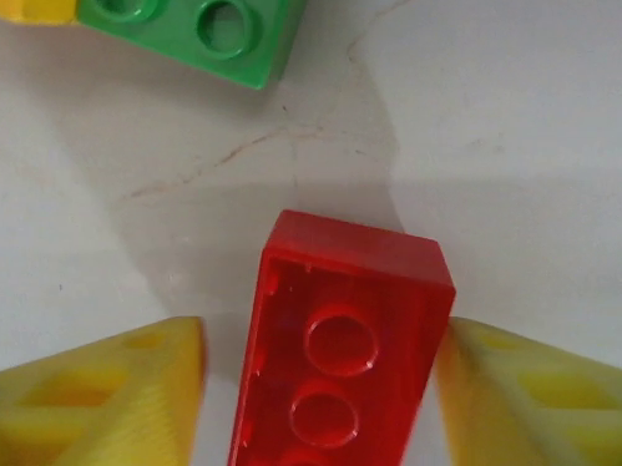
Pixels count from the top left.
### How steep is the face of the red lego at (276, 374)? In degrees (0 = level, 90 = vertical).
1°

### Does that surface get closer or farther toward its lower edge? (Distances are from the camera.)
Farther

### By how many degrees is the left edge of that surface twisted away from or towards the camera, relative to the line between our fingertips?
Away by 4°

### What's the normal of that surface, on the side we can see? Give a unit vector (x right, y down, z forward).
x=-0.08, y=0.38, z=-0.92

